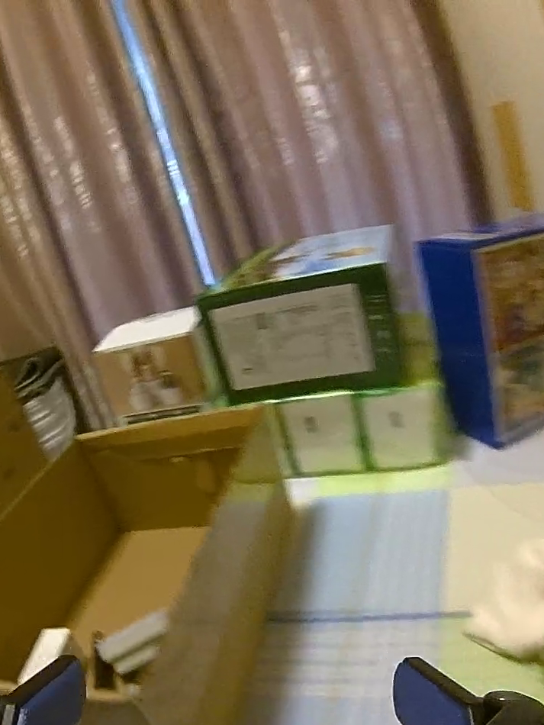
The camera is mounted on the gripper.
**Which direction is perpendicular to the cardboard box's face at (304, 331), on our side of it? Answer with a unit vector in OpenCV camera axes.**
(-0.22, 0.35, -0.91)

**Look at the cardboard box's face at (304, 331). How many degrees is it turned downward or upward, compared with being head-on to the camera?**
18° down

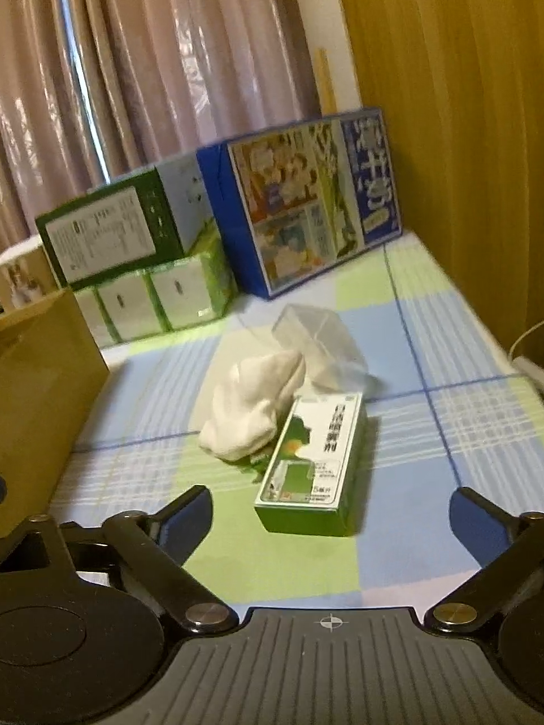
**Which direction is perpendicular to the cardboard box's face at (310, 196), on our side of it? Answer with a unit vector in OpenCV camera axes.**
(0.53, 0.31, -0.79)

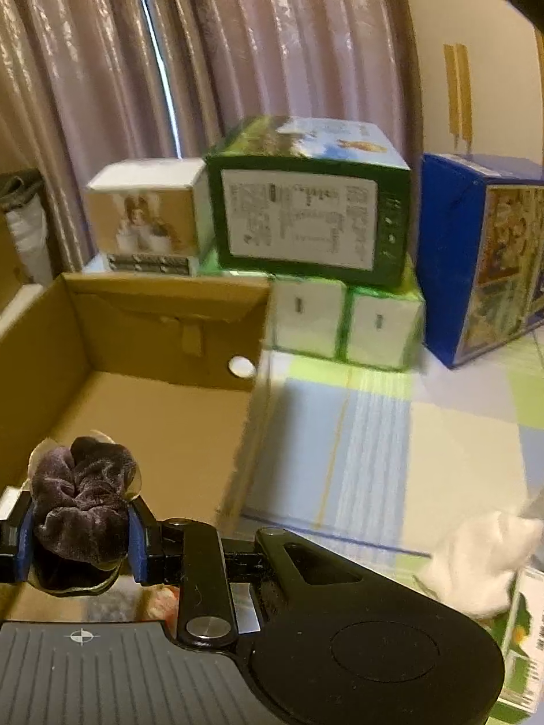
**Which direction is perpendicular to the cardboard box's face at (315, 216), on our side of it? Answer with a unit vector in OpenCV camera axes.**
(-0.17, 0.60, -0.78)

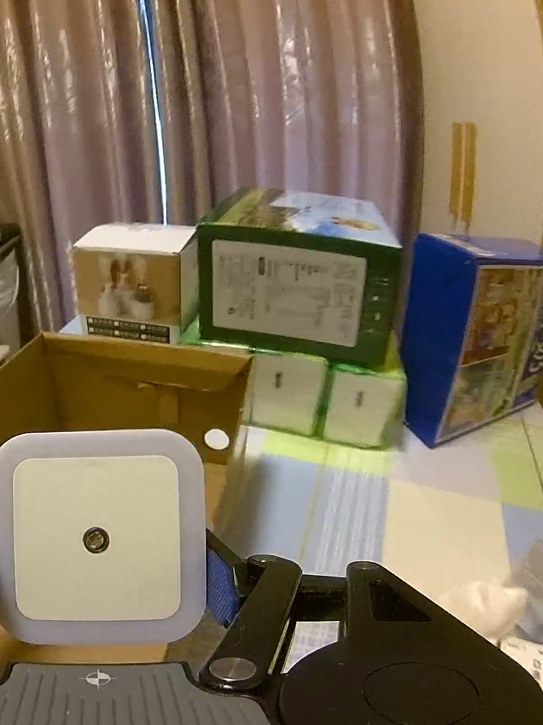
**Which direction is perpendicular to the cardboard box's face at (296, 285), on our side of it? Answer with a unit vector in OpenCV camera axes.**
(-0.13, 0.45, -0.88)

